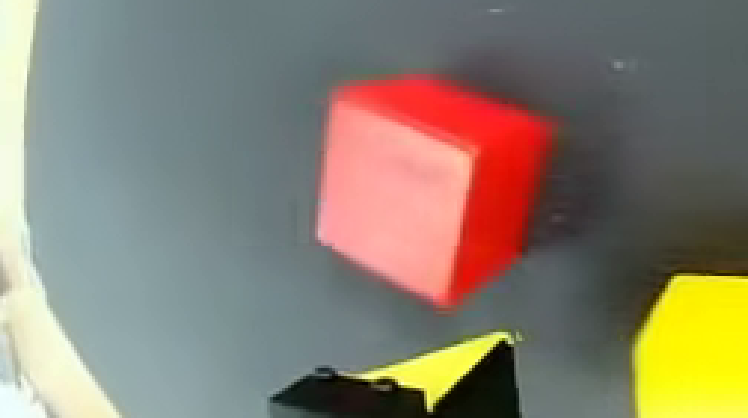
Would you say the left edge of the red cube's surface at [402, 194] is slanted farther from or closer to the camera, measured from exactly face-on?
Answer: farther
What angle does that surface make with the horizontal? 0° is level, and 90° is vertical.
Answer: 3°
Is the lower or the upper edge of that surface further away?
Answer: lower
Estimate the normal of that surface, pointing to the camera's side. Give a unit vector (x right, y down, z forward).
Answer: (-0.59, 0.23, -0.77)
